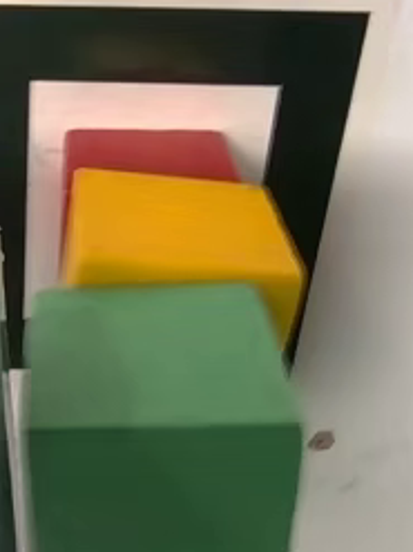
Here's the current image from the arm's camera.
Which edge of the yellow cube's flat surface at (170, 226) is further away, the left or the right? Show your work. Normal (right, down, forward): (0.15, -0.84, -0.51)
Result: right
